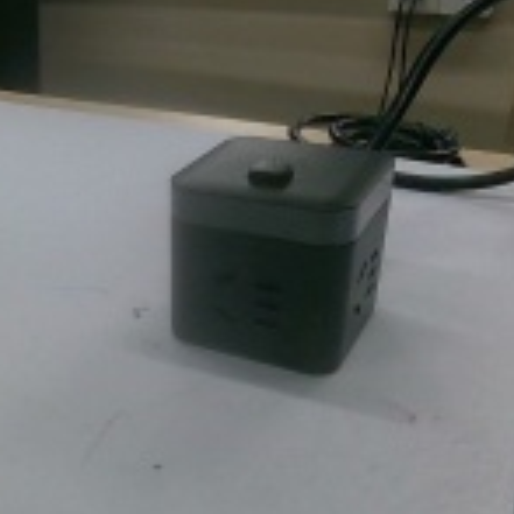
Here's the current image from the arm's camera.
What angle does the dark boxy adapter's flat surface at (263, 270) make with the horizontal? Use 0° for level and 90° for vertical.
90°
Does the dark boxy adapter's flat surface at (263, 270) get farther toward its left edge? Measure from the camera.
yep
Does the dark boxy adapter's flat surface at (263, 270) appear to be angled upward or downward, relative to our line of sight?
down
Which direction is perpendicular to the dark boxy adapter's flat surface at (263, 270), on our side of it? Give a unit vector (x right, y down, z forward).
x=-0.33, y=0.37, z=-0.87
